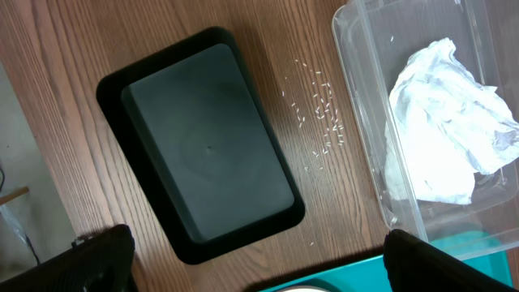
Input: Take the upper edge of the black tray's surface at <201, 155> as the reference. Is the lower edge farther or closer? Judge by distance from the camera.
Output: Farther.
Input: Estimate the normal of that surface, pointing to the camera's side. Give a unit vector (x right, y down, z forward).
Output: x=-0.03, y=0.15, z=-0.99
